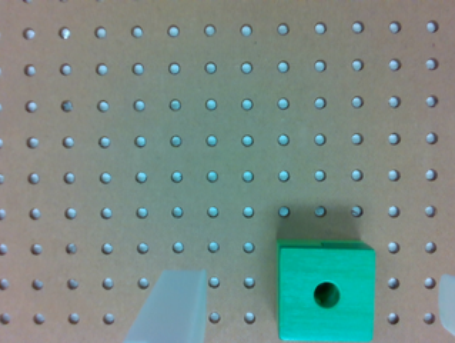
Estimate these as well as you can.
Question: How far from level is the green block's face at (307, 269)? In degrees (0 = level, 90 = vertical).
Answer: 0°

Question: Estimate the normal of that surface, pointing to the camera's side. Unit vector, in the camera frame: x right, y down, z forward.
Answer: (-0.02, 0.05, -1.00)

